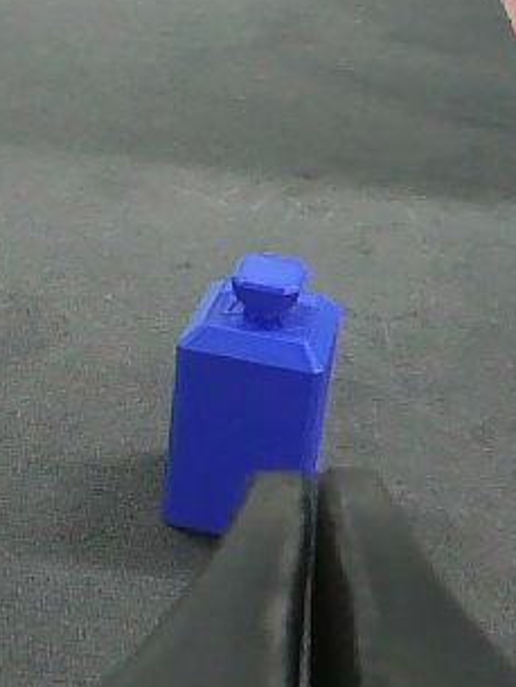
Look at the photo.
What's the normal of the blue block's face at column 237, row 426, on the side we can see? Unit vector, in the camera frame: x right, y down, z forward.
[-0.24, 0.43, -0.87]
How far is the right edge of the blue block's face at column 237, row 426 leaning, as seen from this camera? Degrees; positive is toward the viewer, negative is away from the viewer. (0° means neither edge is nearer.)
17
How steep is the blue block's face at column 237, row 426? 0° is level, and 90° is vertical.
87 degrees.
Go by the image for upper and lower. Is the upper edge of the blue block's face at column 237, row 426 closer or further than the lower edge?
Closer.
